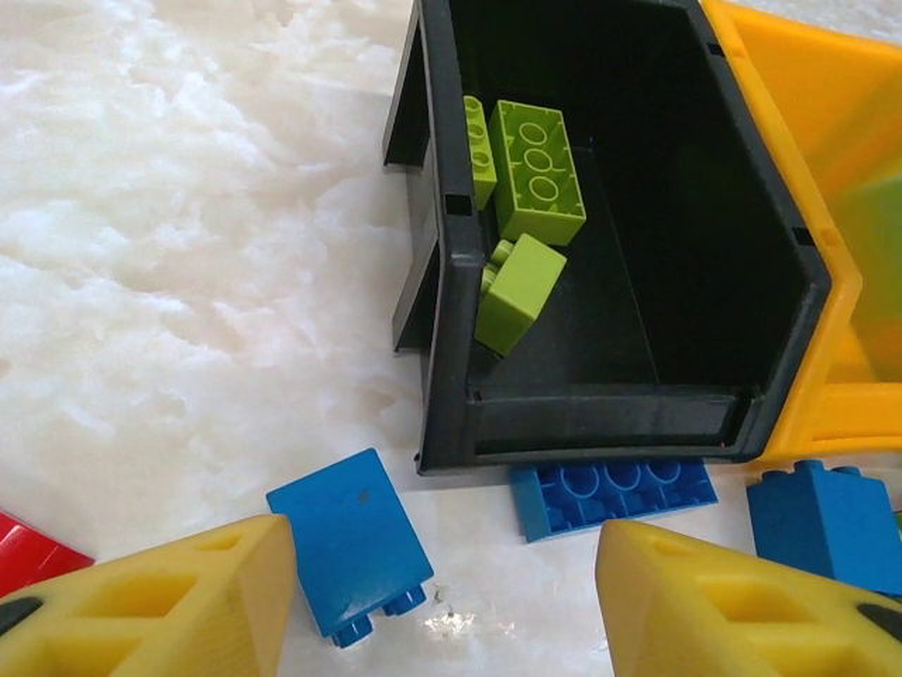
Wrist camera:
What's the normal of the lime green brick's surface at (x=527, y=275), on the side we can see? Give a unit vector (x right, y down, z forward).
[0.24, -0.44, -0.87]
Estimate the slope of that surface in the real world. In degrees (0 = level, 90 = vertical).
1 degree
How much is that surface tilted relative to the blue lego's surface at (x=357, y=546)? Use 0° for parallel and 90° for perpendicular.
2 degrees
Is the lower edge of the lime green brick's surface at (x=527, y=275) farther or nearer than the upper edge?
nearer
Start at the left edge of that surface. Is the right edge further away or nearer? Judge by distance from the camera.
further away
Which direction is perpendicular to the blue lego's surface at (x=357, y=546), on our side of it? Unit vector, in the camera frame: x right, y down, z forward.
[0.23, -0.47, -0.86]
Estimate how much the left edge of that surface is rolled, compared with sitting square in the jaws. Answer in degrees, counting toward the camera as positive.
12
